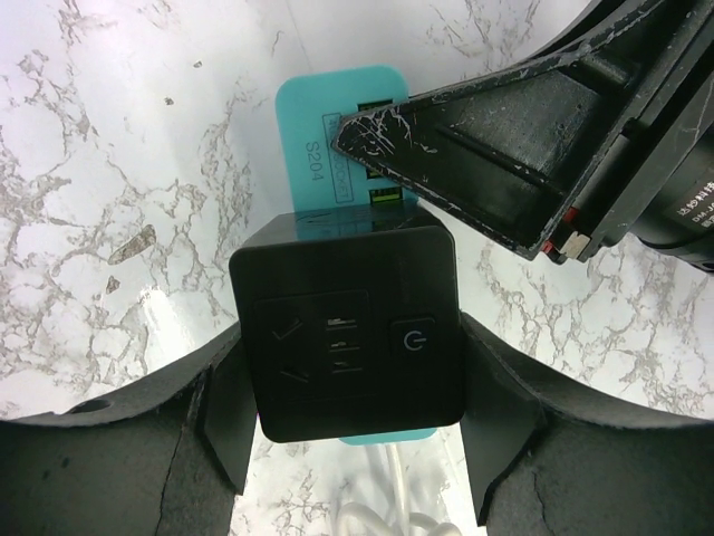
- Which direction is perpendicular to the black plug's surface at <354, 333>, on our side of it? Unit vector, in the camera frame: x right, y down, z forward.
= x=0.02, y=0.22, z=-0.98
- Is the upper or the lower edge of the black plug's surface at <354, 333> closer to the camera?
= Upper
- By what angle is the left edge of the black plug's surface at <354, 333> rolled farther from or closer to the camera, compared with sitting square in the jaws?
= 2 degrees closer
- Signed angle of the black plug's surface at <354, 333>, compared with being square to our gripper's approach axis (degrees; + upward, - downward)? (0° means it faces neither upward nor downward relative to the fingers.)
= 38
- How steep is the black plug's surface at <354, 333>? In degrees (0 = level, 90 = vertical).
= 14 degrees
